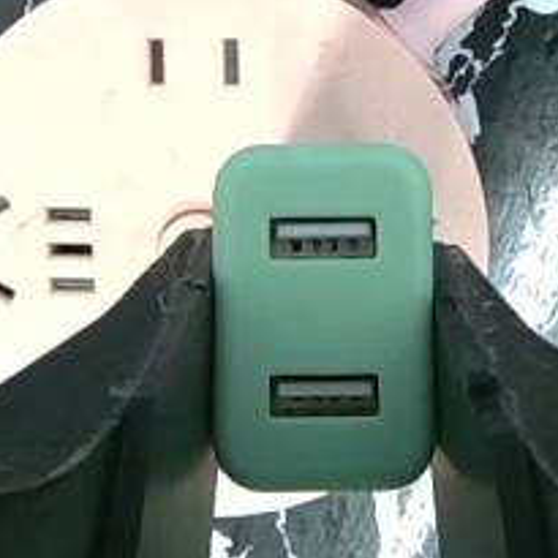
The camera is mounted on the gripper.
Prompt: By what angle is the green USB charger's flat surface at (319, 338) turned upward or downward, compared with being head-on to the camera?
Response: downward by 5°

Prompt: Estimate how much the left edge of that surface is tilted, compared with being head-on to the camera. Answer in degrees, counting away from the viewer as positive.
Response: 3

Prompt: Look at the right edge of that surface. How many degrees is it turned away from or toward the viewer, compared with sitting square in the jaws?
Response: toward the viewer by 2°

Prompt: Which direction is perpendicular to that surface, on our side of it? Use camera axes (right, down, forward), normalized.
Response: x=-0.09, y=0.02, z=-1.00

